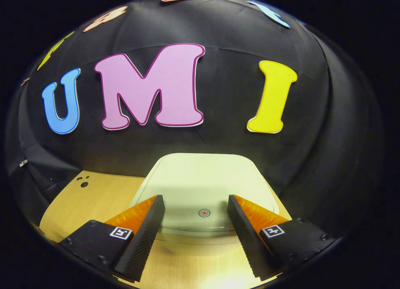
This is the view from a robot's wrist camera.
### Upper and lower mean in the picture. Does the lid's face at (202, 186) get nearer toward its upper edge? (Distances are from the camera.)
no

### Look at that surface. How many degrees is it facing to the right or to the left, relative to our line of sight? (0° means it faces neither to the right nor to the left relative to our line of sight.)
3 degrees right

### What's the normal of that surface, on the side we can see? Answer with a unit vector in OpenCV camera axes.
(0.03, -0.91, -0.42)

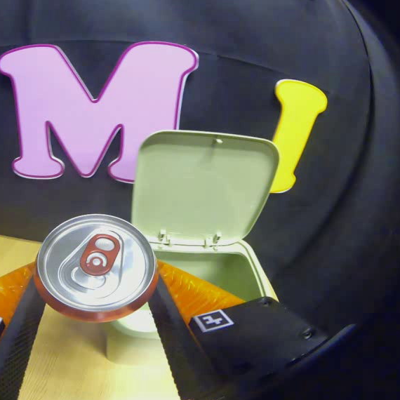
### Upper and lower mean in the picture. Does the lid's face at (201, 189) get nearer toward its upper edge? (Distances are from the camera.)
yes

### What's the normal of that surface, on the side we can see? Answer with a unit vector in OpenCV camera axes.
(0.19, 0.54, -0.82)

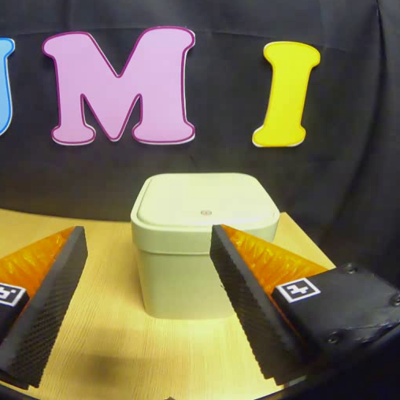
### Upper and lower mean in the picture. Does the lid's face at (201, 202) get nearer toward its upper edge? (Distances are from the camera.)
no

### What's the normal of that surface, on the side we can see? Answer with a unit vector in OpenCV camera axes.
(0.03, -0.89, -0.45)

